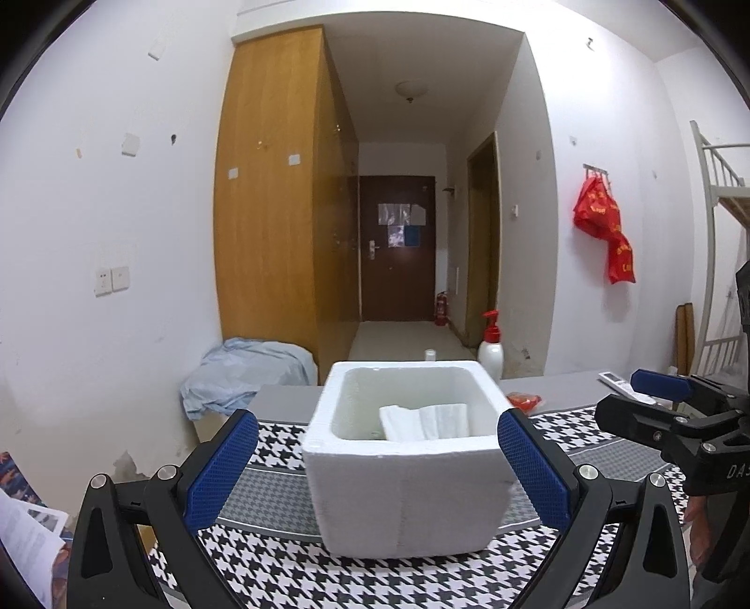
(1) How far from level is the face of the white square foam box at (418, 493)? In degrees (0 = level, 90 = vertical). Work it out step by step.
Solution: Normal (right, down, forward): [-0.02, 0.19, -0.98]
Up: [-0.02, -0.98, -0.20]
Result: 90°
